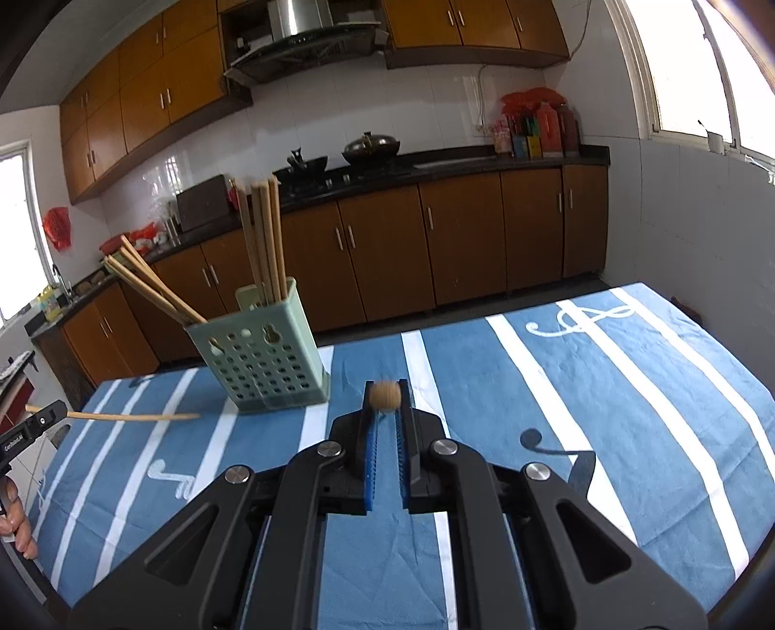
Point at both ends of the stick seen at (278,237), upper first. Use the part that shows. (273,175) and (285,299)
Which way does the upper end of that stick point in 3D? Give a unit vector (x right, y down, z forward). x=0.16, y=-0.64, z=-0.75
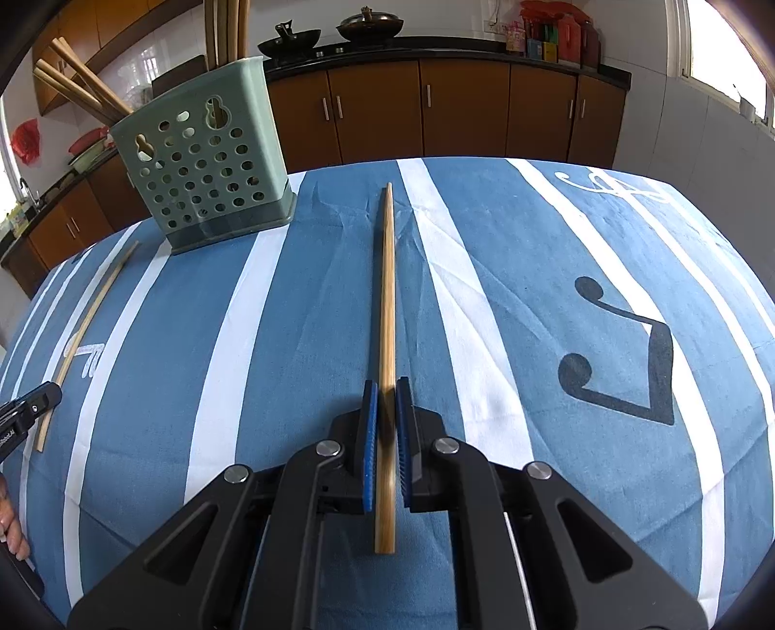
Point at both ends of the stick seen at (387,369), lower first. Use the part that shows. (385,553) and (389,182)
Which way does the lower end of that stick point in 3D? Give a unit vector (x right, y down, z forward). x=-0.01, y=0.74, z=-0.67
